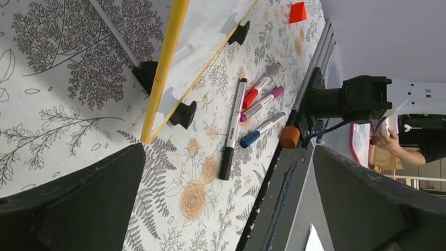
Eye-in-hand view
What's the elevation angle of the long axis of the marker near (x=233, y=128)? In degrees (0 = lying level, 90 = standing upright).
1°.
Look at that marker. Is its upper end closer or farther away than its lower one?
Farther away.
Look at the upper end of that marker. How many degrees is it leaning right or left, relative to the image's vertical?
11° right.
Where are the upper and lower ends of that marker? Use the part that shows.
(x=243, y=77) and (x=223, y=179)
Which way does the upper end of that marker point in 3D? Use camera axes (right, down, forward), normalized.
x=0.20, y=-0.92, z=0.33
